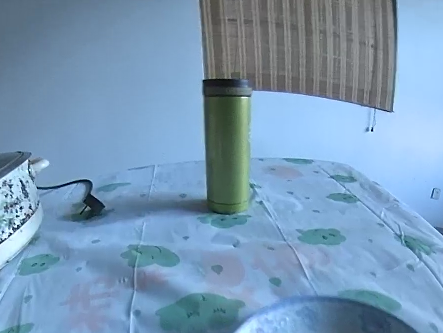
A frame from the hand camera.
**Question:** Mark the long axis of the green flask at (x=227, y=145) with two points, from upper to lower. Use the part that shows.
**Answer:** (x=227, y=78) and (x=226, y=214)

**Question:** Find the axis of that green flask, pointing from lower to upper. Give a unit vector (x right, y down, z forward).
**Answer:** [0.01, -0.96, -0.26]

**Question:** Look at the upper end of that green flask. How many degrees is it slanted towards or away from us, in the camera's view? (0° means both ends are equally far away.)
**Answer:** towards by 12°

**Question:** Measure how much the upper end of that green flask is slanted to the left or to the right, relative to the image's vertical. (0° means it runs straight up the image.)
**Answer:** right by 1°

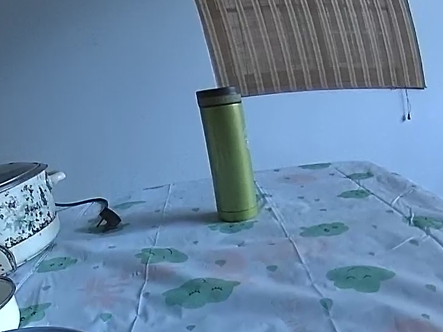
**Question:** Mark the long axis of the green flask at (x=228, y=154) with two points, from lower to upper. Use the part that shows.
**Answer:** (x=240, y=221) and (x=214, y=88)

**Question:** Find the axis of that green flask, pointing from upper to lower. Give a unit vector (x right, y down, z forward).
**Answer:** [0.17, 0.97, 0.17]

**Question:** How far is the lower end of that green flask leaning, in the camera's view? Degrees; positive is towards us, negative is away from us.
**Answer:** -8

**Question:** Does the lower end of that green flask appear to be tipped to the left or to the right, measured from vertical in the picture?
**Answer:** right

